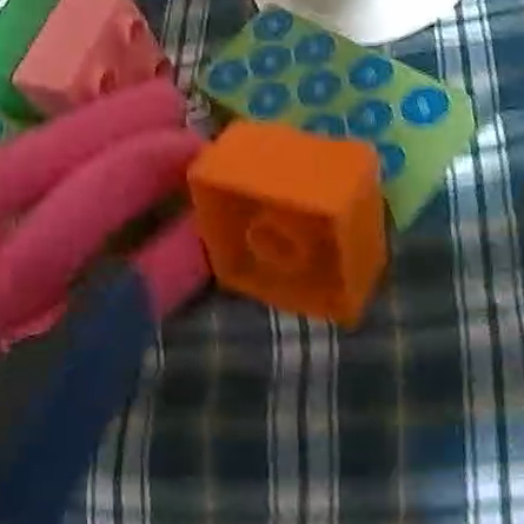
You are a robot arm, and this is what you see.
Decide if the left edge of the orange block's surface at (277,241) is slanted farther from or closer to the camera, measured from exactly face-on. farther from the camera
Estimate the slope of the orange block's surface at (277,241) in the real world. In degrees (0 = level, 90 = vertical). 67°
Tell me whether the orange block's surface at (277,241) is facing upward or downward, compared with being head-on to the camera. downward
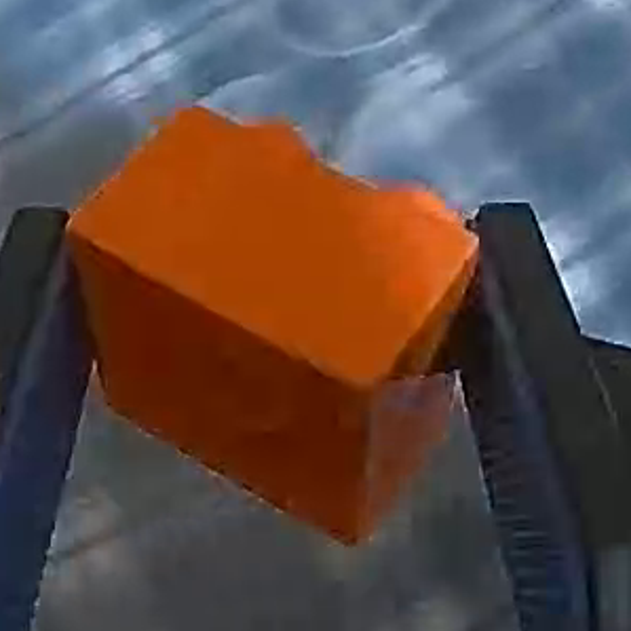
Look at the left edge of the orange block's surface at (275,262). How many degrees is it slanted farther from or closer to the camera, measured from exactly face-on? farther from the camera by 2°
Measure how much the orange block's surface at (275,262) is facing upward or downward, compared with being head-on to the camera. upward by 34°
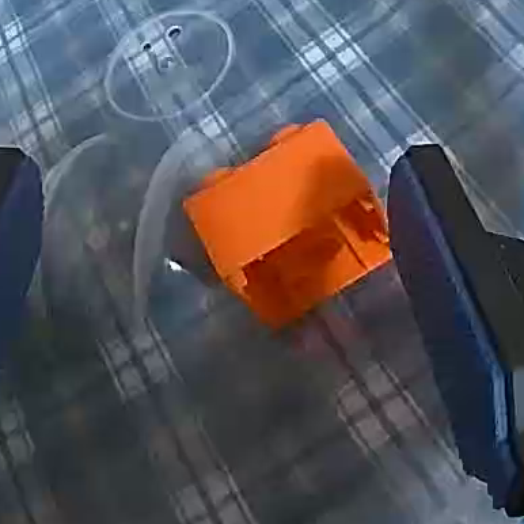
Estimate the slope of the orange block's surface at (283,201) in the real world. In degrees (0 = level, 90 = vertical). 5°
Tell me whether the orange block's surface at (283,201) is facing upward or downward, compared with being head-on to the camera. upward
